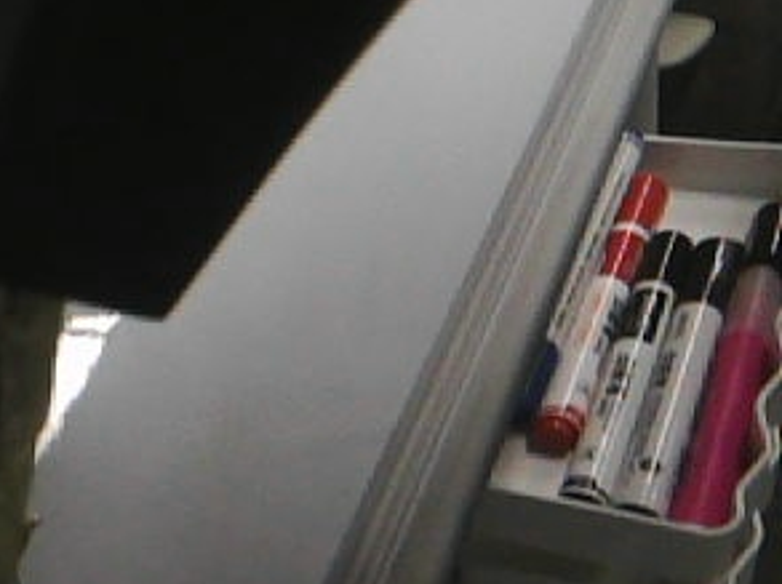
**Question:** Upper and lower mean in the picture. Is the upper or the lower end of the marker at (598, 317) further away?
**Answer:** Upper.

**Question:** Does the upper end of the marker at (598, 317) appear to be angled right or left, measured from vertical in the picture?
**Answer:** Right.

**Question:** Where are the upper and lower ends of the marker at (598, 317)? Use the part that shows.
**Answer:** (652, 174) and (547, 454)

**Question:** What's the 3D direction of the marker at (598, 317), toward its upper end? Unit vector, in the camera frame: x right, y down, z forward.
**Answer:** [0.30, -0.65, 0.70]

